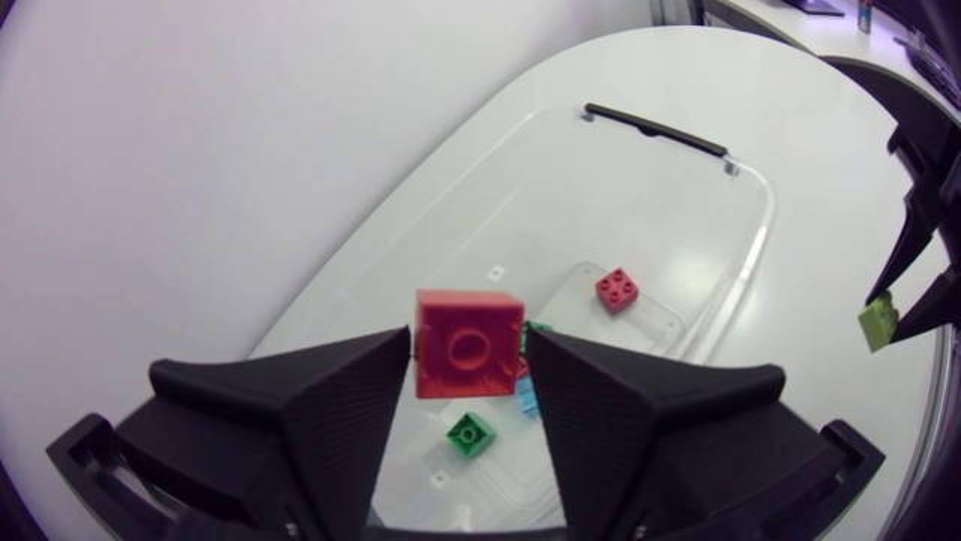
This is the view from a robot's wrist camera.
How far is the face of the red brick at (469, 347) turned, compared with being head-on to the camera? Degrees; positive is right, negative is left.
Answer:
6
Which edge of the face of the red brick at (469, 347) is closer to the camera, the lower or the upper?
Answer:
The upper edge
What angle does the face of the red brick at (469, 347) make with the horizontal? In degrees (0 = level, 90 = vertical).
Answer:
48 degrees
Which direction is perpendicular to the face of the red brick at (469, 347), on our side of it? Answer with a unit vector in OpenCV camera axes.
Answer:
[0.14, 0.12, -0.98]
